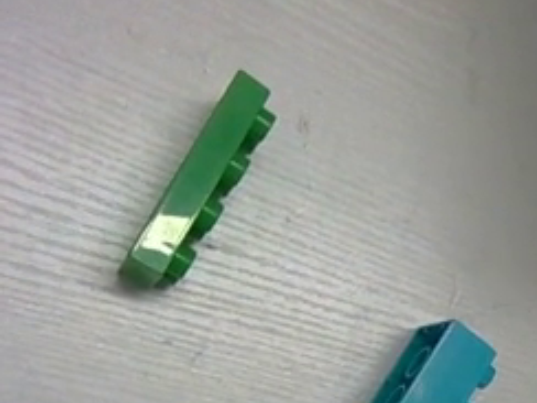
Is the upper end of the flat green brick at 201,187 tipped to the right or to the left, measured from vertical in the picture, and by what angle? right by 31 deg
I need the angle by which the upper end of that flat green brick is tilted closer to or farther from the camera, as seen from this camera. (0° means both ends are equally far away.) farther by 10 deg
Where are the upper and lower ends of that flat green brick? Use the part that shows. 263,84 and 140,289
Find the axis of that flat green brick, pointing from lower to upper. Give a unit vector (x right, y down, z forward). x=0.51, y=-0.84, z=0.19
